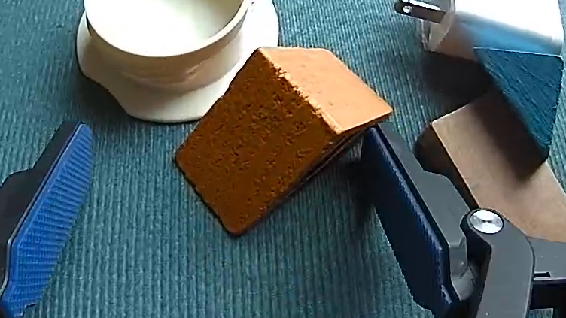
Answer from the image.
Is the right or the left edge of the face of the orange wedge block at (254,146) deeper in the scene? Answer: Left.
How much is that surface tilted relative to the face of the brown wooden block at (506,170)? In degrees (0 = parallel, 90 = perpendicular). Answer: 45°.
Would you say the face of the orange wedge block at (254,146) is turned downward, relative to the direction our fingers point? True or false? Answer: False.
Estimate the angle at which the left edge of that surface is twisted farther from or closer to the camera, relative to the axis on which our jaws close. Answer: Farther by 37°.
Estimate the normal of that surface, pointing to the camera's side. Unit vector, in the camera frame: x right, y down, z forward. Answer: (-0.49, 0.21, -0.85)
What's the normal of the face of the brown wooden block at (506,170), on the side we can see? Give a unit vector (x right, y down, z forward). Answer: (0.06, -0.32, -0.95)
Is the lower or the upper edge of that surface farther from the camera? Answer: Upper.
